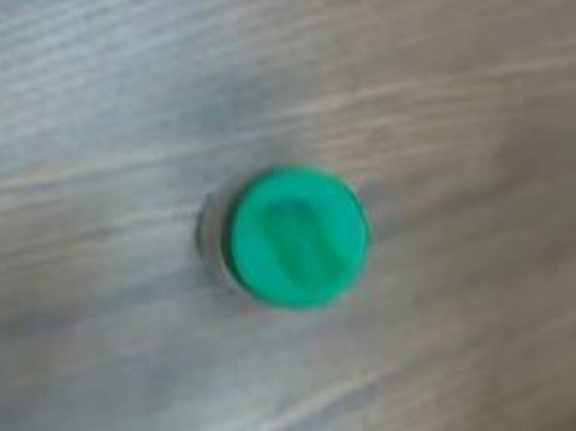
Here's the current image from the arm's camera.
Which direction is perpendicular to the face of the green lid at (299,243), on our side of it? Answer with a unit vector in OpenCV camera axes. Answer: (0.29, 0.03, -0.96)
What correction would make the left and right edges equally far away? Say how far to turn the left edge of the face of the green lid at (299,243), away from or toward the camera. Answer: Turn it away from the camera by 18 degrees.
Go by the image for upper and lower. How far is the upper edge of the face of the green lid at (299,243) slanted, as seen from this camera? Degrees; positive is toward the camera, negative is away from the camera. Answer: 4
